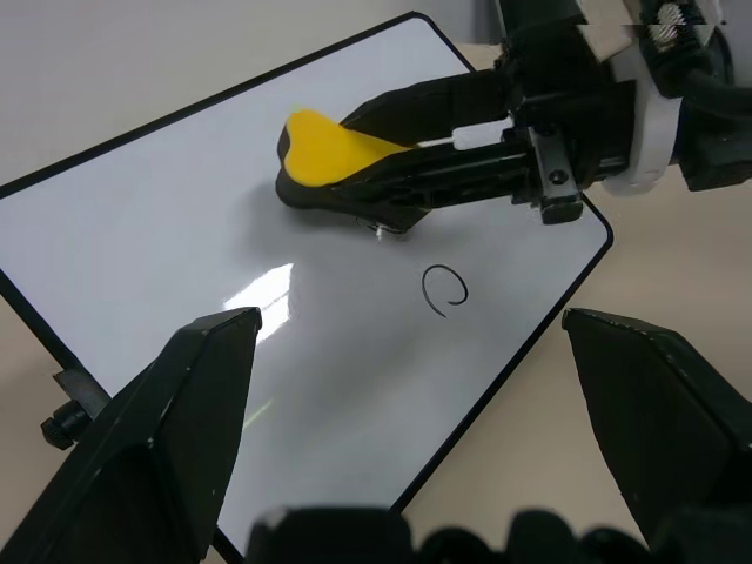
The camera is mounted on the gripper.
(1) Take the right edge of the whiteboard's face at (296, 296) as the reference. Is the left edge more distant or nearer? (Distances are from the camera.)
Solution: Nearer
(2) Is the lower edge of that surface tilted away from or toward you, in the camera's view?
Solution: Toward
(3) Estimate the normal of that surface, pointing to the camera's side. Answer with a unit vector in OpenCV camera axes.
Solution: (0.38, -0.35, -0.86)
